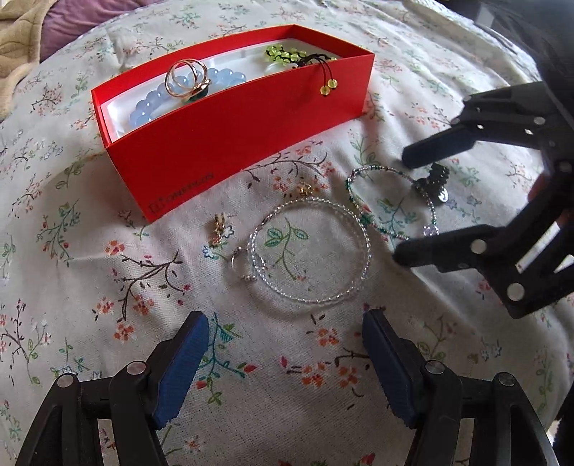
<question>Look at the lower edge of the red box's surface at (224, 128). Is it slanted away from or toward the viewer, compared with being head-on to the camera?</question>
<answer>Away from the viewer.</answer>
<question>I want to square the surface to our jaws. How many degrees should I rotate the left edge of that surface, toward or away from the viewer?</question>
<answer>Turn it away from the viewer by 38 degrees.</answer>
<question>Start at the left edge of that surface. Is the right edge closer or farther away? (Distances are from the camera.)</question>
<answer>Farther away.</answer>
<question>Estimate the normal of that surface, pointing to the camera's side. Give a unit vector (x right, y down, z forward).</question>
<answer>(0.61, 0.67, -0.42)</answer>
